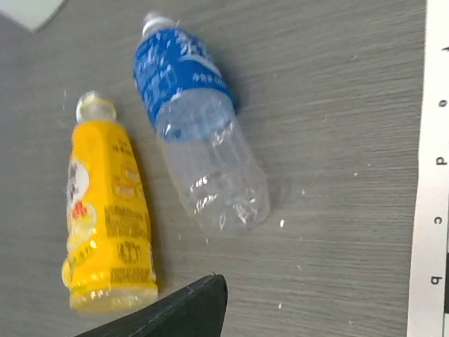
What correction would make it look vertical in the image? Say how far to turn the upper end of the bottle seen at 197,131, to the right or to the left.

Turn it 22° right

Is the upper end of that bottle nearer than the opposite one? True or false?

False

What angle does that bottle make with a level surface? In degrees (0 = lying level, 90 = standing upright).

2°

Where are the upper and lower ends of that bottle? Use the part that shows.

150,12 and 237,232

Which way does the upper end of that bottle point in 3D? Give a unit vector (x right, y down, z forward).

x=-0.31, y=-0.80, z=0.52

